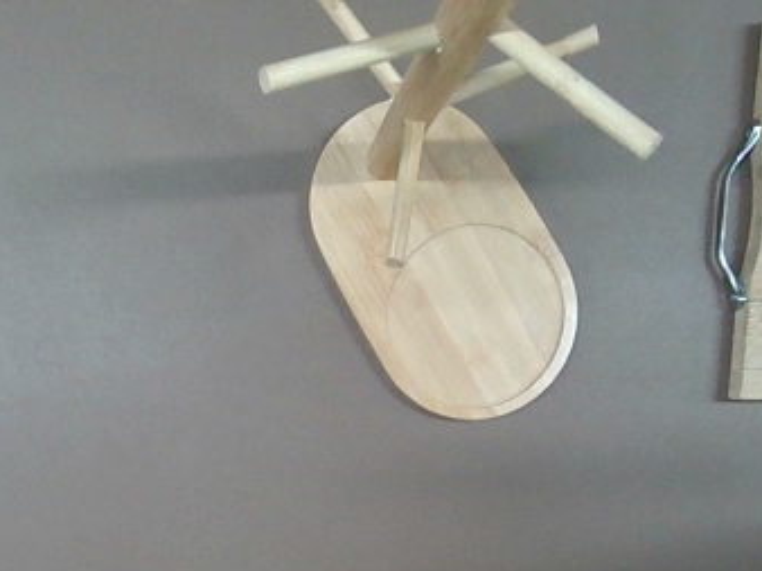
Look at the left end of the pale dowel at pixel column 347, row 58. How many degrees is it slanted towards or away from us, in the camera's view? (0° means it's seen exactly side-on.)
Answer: Towards us by 33°
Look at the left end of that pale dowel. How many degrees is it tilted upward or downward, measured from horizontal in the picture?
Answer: Downward by 15°
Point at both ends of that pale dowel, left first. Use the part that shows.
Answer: column 259, row 81 and column 438, row 34
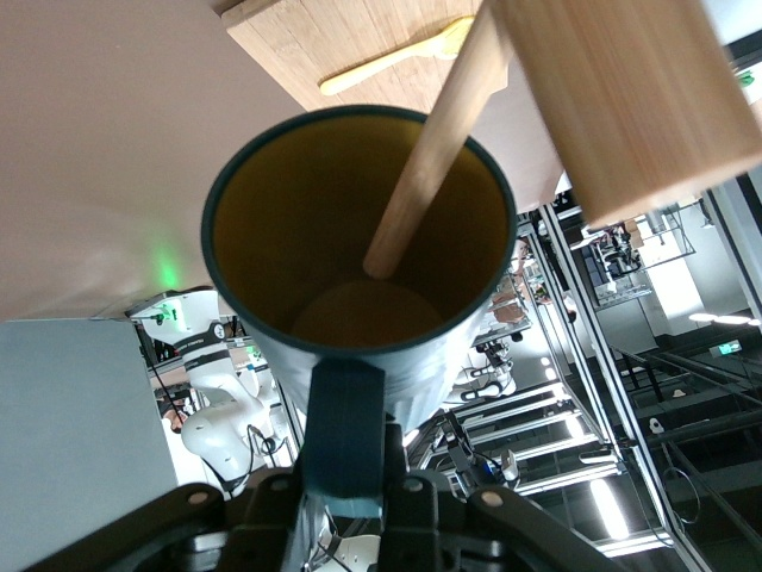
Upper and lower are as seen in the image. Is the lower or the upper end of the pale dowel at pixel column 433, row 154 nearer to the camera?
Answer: The upper end
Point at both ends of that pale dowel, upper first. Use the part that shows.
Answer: column 506, row 7 and column 372, row 277
